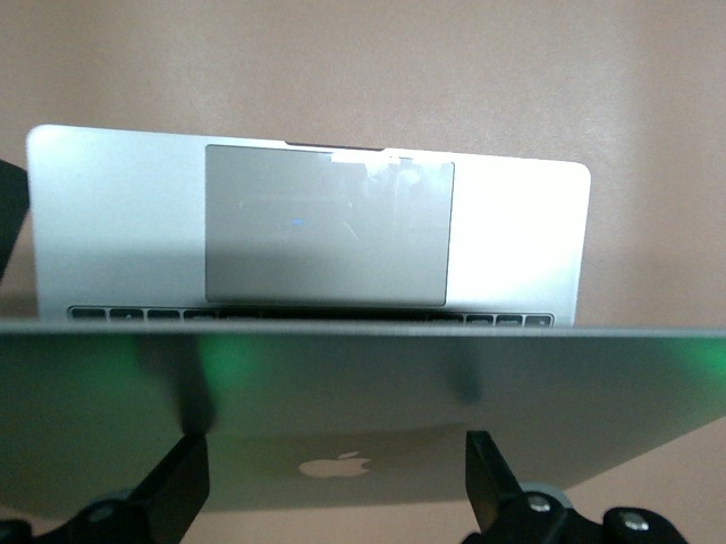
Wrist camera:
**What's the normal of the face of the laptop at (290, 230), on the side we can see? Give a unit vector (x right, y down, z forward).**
x=0.14, y=0.12, z=-0.98

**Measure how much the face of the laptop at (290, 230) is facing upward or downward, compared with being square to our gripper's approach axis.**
3° downward

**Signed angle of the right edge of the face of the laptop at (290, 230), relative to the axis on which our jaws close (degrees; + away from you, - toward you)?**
8

